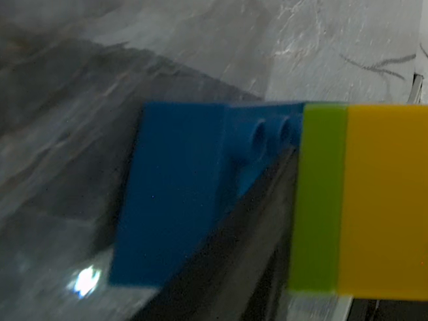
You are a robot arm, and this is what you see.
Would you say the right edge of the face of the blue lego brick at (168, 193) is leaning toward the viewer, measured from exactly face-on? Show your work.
Normal (right, down, forward): [-0.44, 0.13, -0.89]
Result: yes
